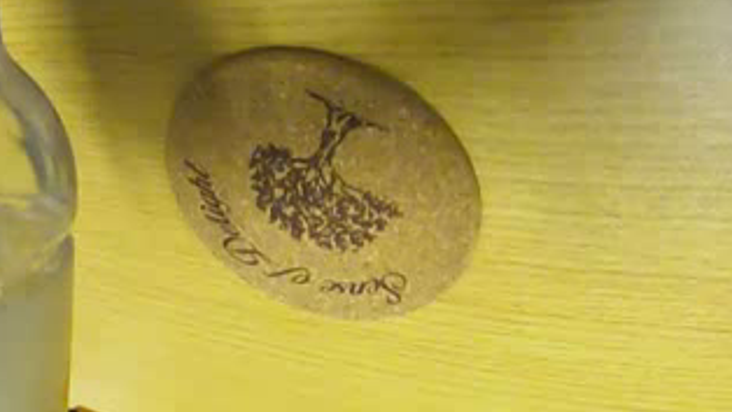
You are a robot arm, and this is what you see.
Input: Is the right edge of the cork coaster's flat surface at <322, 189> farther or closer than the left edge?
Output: closer
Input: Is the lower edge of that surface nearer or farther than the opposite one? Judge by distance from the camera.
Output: farther
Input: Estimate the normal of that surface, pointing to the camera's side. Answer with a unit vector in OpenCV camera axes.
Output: x=-0.38, y=0.60, z=-0.70
